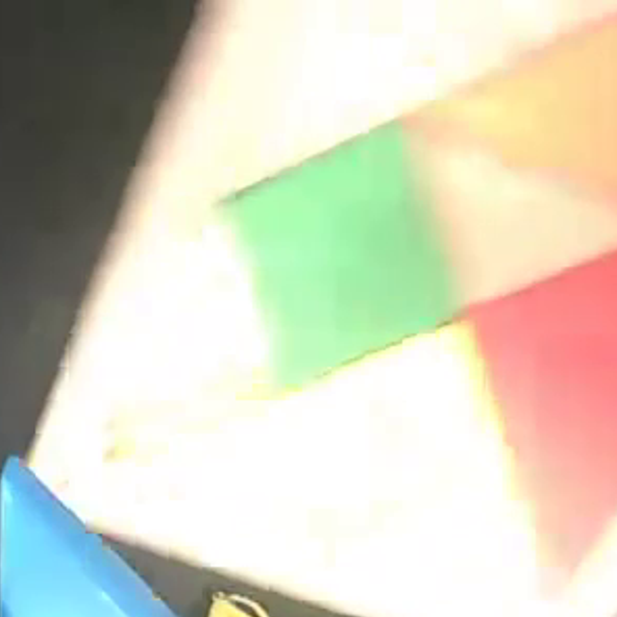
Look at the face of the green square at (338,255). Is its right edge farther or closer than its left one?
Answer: Farther
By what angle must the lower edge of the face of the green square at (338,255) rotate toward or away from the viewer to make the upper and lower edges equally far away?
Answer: Turn it toward the viewer by 10°
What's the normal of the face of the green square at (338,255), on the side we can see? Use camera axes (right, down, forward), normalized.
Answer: (0.17, 0.22, -0.96)
